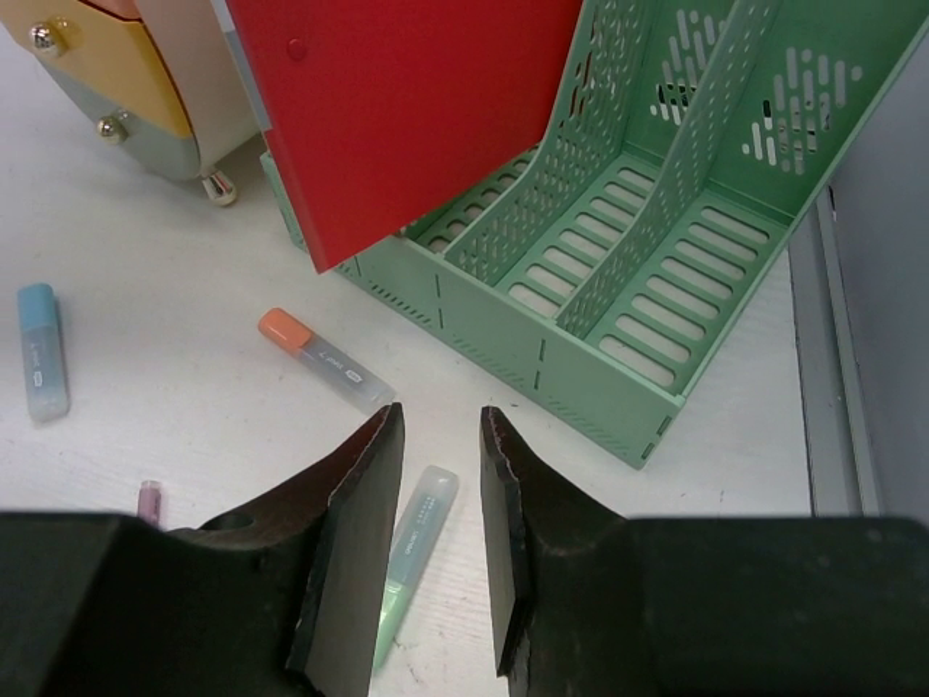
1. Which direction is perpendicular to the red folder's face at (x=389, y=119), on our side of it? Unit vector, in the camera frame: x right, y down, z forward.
x=0.74, y=0.52, z=-0.43
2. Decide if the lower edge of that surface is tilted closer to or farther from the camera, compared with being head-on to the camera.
farther
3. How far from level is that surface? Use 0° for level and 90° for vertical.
86°
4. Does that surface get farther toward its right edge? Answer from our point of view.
yes
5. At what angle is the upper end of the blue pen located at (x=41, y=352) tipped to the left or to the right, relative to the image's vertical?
left by 7°
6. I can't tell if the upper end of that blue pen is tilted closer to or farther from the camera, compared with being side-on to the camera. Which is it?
farther
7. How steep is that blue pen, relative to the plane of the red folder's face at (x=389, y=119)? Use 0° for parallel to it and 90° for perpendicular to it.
65°
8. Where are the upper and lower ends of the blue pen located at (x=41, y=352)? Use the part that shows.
(x=32, y=283) and (x=50, y=420)
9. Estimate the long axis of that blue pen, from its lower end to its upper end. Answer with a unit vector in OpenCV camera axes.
x=-0.41, y=-0.80, z=0.42
